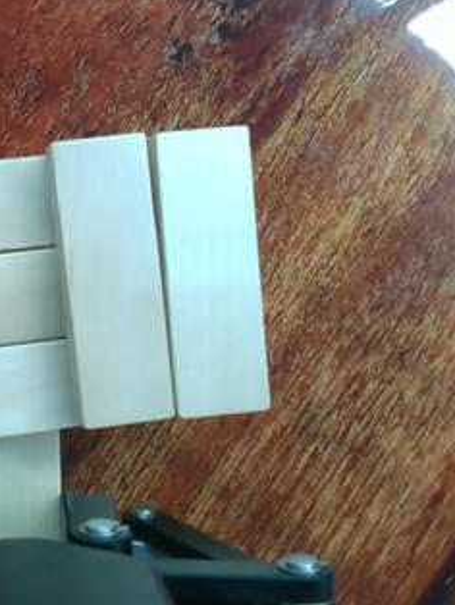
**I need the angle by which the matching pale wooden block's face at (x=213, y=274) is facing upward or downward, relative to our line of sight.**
2 degrees down

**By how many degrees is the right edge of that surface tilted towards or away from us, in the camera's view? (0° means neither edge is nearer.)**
14 degrees away

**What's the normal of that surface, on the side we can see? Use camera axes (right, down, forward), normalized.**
[0.26, 0.07, -0.96]

